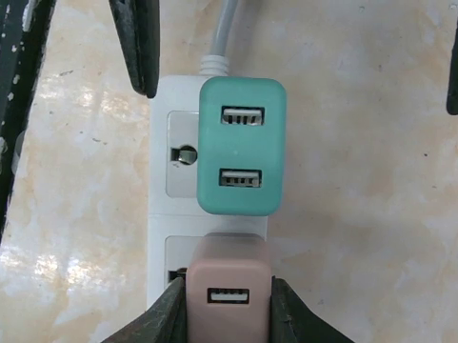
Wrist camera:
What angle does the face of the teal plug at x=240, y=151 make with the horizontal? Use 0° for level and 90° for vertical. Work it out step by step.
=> Normal (right, down, forward): [-0.01, -0.02, -1.00]
Up: [0.07, -0.02, -1.00]
Result: 5 degrees
